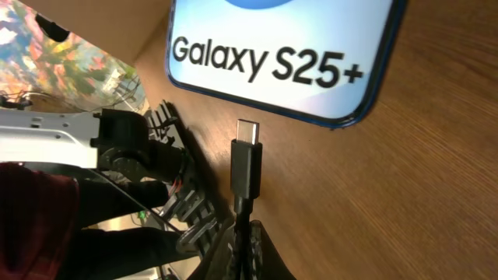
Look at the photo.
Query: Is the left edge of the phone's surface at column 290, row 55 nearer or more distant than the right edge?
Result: more distant
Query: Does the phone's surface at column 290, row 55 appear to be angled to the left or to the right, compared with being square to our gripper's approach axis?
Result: to the left
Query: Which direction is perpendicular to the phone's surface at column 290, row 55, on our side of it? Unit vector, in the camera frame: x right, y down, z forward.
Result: (-0.52, 0.04, -0.85)
